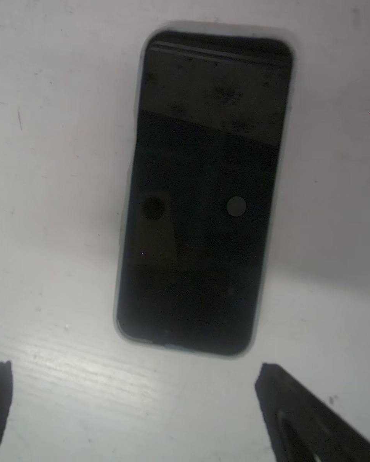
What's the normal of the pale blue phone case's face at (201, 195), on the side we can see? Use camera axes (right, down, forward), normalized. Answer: x=0.11, y=0.10, z=-0.99
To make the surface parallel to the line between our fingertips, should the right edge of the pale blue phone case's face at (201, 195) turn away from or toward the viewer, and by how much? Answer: Turn it away from the viewer by 6 deg
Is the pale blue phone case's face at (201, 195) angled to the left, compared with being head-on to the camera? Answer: No
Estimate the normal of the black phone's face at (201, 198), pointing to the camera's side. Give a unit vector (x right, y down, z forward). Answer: x=0.10, y=0.10, z=-0.99
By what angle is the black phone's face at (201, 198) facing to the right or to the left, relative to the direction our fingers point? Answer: To the left by 6 deg
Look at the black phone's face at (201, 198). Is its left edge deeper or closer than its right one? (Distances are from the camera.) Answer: Closer
